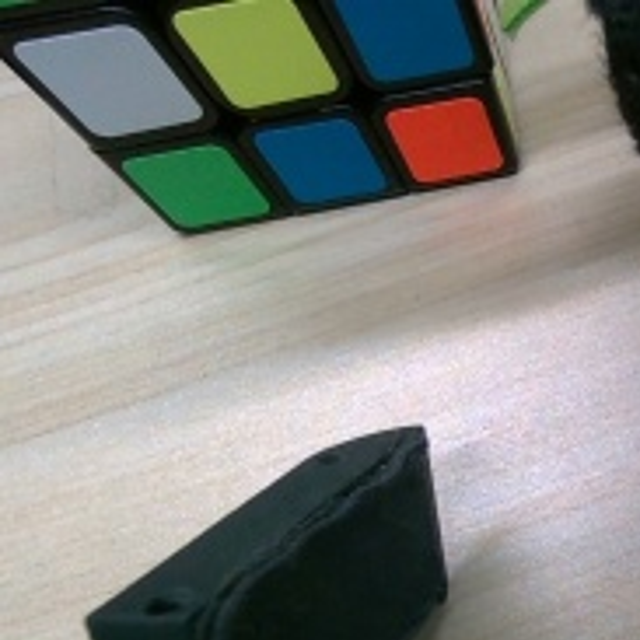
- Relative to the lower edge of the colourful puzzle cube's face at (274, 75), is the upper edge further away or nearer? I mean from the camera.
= Nearer
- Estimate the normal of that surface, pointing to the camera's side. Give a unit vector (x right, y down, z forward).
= (-0.04, 0.81, -0.58)
